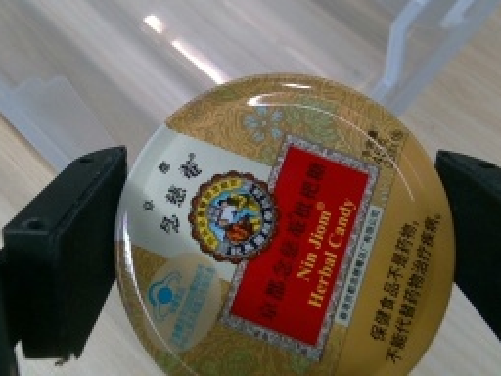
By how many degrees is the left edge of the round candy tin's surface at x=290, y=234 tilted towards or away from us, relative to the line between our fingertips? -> 1 degree towards
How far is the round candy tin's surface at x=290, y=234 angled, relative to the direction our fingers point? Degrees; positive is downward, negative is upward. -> -28
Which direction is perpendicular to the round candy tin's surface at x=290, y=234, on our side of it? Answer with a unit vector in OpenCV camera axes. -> [0.06, -0.07, -1.00]
